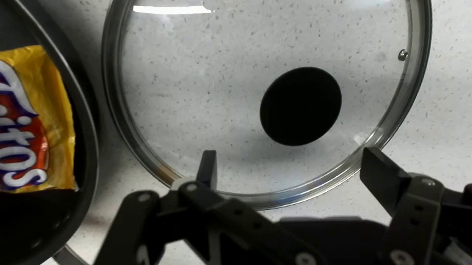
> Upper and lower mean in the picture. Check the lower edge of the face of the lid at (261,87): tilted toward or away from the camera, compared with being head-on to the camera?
away
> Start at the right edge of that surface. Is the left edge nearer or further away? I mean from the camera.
nearer
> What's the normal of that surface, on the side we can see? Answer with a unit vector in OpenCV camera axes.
x=0.16, y=0.45, z=-0.88
